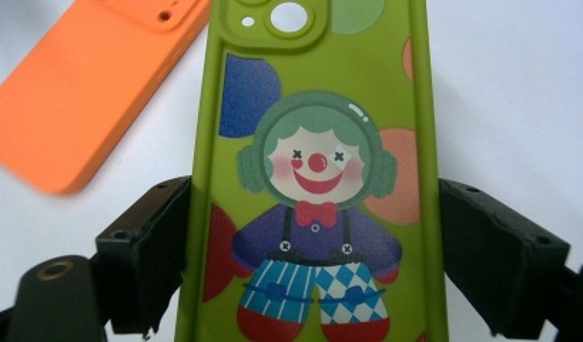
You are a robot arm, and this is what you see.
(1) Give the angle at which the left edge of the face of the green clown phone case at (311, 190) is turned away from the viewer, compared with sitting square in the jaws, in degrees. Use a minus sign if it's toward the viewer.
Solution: 1
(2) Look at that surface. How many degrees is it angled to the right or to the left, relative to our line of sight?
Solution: right by 5°
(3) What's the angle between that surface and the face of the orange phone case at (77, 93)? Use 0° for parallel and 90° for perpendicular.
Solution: 4°
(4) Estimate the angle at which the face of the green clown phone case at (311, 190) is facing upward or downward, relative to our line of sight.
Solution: up by 9°
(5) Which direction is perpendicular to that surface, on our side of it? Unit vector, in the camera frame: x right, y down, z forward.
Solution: [0.02, -0.22, -0.98]
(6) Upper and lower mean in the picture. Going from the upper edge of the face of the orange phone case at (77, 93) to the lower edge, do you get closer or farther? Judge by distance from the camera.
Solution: closer
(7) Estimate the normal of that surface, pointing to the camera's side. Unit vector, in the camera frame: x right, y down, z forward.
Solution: [-0.04, -0.25, -0.97]
